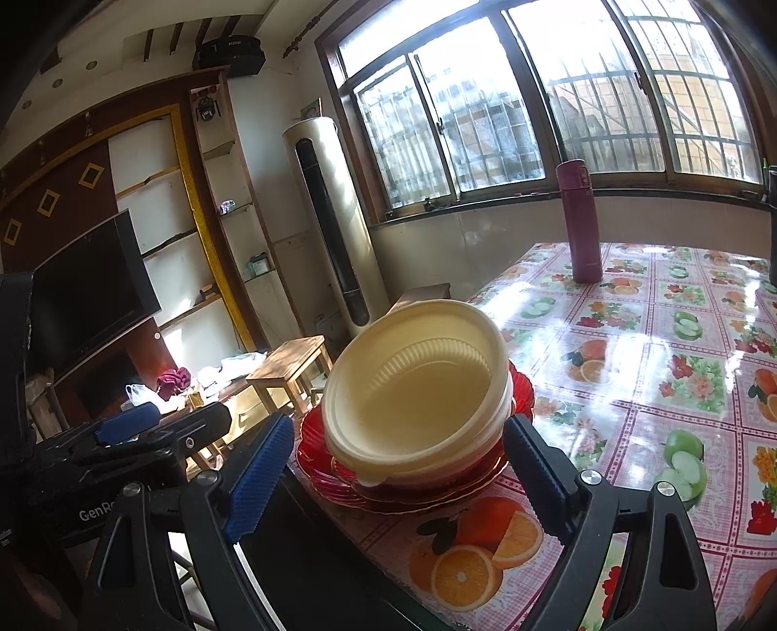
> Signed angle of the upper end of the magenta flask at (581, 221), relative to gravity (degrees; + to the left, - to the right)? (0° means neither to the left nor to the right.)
0
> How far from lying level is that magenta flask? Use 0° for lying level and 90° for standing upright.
88°
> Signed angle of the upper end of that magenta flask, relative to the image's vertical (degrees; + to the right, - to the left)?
-9
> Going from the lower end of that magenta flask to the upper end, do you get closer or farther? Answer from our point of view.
closer
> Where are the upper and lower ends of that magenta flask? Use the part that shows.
(569, 160) and (588, 284)
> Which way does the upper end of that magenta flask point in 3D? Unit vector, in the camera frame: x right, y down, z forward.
(-0.31, -0.89, -0.34)
